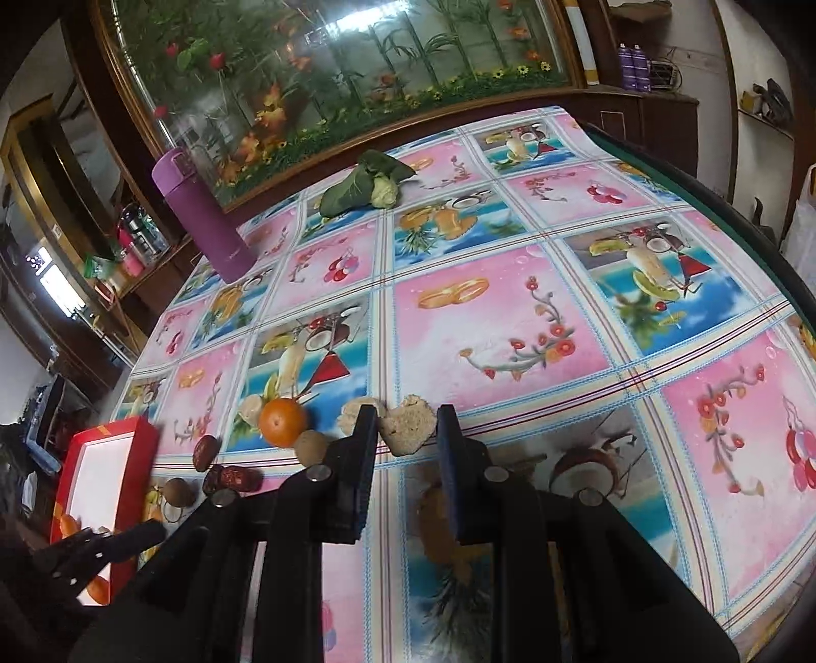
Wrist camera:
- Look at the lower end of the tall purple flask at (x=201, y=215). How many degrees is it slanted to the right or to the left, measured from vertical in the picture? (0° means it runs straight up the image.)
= Right by 33 degrees
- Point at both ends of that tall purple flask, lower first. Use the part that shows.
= (x=243, y=275) and (x=164, y=154)
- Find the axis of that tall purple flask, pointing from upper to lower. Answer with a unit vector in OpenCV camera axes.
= [0.29, 0.65, 0.70]
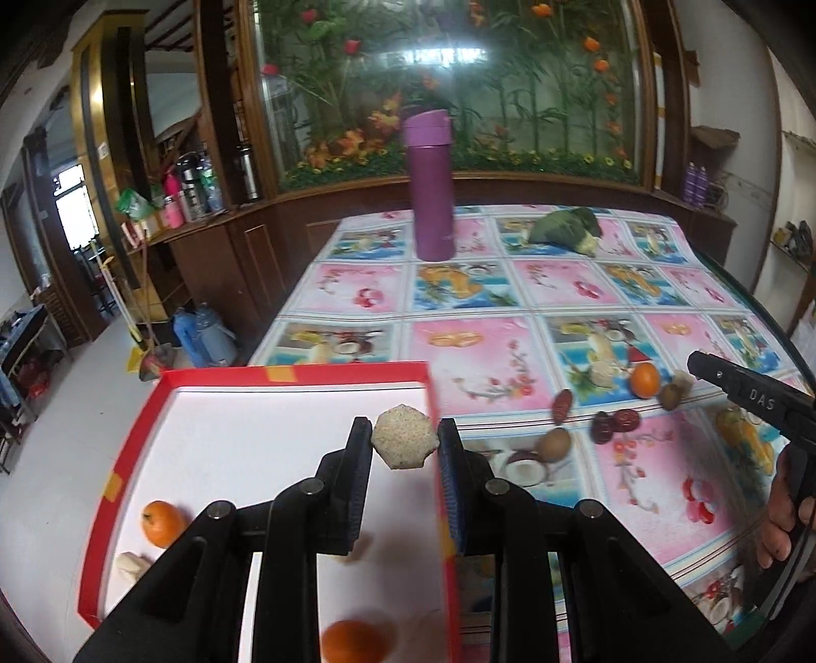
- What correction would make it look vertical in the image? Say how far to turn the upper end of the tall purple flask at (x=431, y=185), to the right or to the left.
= Turn it right by 3 degrees
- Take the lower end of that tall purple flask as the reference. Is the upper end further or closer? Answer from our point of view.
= Closer
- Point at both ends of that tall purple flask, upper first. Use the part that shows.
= (x=426, y=110) and (x=434, y=261)
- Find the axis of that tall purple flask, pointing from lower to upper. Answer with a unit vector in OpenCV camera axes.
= [-0.07, -0.78, -0.62]
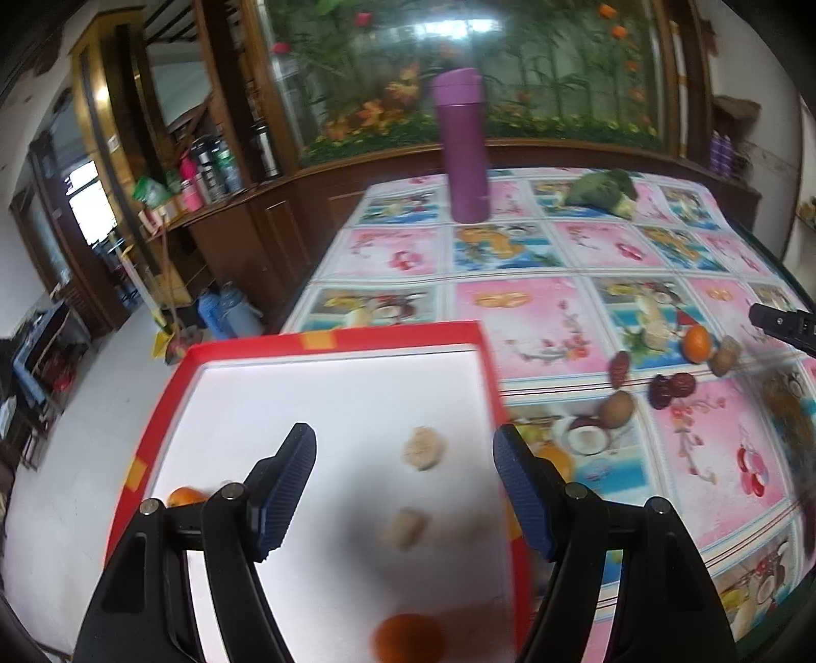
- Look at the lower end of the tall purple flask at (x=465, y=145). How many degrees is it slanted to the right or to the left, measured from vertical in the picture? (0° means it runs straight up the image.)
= Right by 7 degrees
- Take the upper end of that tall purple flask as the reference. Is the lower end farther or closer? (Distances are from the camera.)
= Farther
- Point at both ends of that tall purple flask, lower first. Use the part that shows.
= (x=473, y=224) and (x=453, y=68)
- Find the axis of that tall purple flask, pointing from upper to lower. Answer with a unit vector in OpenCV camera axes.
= [0.17, 0.72, 0.67]
